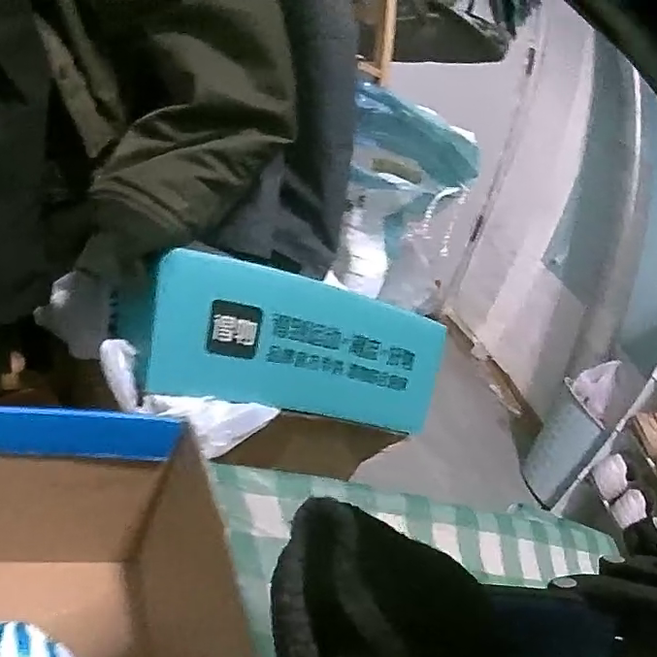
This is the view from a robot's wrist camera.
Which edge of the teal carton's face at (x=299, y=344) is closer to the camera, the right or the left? left
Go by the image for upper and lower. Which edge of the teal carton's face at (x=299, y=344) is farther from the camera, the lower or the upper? lower
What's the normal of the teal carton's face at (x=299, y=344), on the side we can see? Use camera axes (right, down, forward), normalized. (0.55, 0.25, -0.80)
